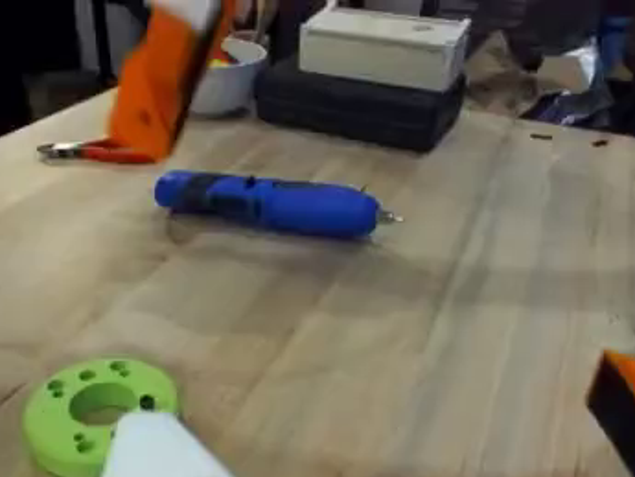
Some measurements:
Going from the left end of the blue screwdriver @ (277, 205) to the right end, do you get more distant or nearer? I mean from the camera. nearer
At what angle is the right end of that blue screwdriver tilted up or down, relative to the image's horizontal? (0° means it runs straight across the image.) down by 9 deg
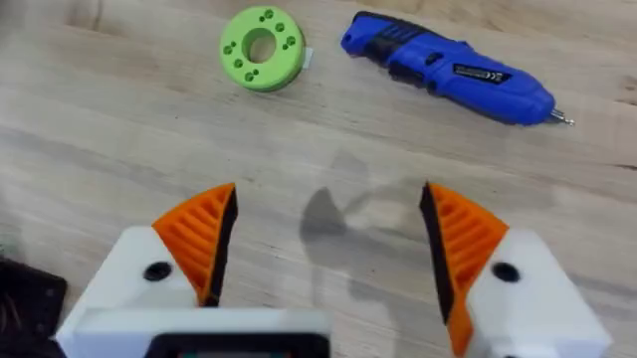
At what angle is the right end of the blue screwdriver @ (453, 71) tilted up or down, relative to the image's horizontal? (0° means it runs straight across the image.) down by 24 deg
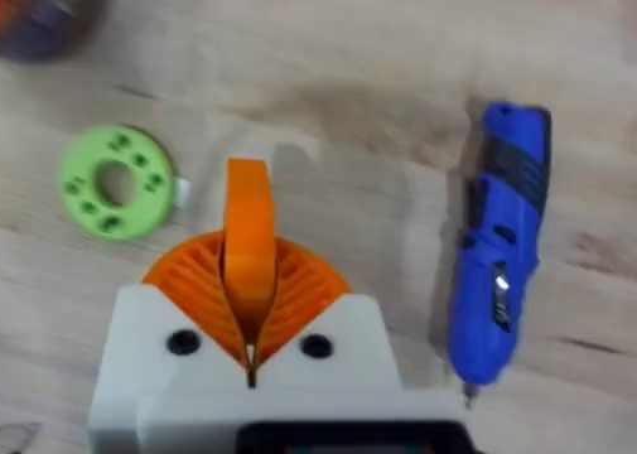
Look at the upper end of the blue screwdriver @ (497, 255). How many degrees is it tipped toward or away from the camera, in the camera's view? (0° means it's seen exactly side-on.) toward the camera by 7 deg
